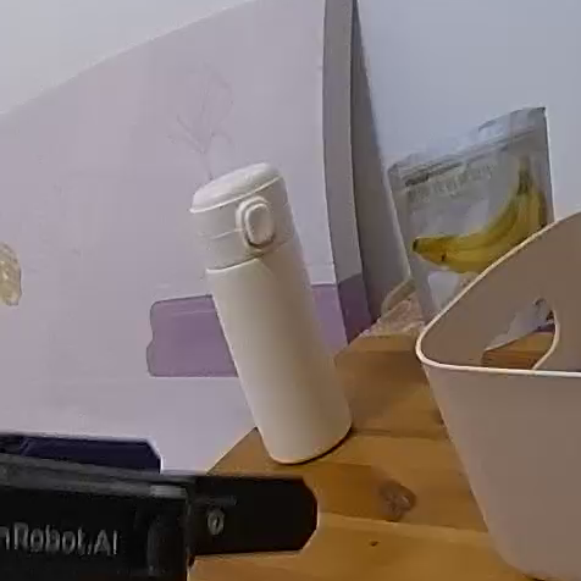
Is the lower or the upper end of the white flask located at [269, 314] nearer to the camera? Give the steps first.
Ends: lower [315, 456]; upper [234, 170]
Axis, upper to lower (right, down, forward): (0.29, 0.91, 0.30)
Result: upper

